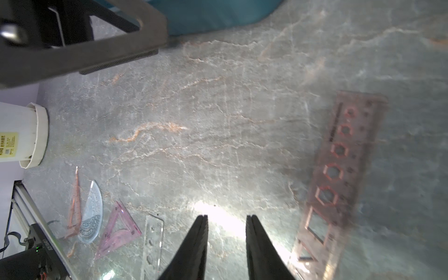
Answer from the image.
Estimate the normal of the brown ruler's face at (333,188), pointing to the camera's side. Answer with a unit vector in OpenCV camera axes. x=-0.44, y=-0.06, z=-0.89
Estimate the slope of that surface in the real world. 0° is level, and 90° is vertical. 0 deg
